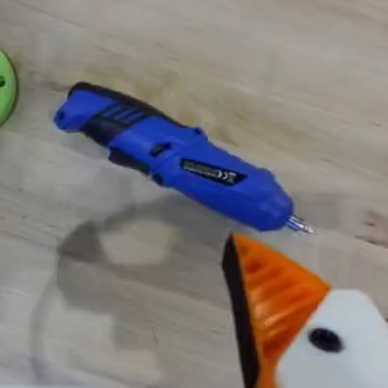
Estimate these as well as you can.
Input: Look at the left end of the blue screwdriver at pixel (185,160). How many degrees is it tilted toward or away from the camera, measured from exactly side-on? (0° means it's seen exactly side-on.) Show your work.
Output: Ends: left (66,93); right (312,232)
Axis, right to left (right, down, forward): x=-0.86, y=-0.51, z=-0.06
Result: 0 degrees
